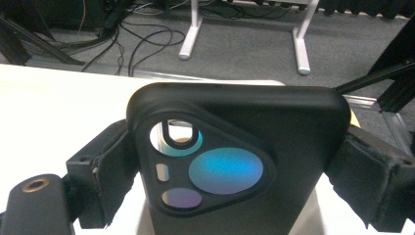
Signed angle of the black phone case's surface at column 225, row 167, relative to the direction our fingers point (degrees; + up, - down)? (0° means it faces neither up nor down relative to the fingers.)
-10
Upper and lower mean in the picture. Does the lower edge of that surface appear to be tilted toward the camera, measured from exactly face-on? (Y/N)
N
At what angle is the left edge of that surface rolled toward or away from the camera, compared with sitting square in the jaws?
0°
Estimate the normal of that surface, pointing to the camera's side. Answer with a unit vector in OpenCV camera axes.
(0.01, 0.47, -0.88)
